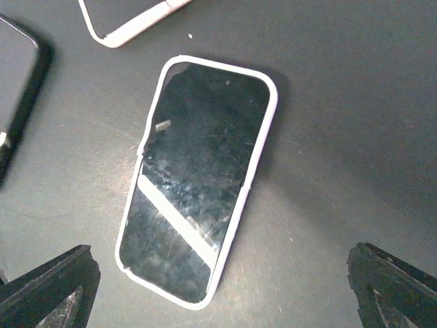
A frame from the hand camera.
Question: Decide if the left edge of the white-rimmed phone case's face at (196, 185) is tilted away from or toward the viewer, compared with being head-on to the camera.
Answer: Away

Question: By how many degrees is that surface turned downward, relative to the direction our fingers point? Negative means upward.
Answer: -26

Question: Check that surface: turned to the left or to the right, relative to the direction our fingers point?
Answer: Left

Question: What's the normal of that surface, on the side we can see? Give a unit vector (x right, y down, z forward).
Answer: x=-0.33, y=0.00, z=-0.95

